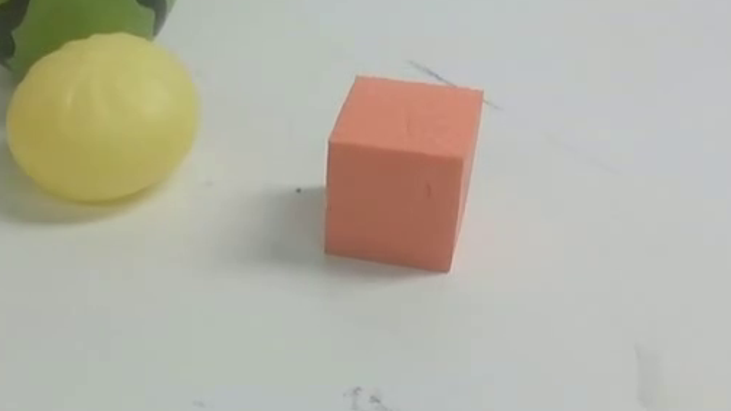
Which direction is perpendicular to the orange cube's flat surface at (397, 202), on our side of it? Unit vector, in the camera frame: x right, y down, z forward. [-0.17, 0.58, -0.80]
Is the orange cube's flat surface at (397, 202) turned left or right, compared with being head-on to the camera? left
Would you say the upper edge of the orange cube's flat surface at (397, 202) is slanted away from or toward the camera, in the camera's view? toward
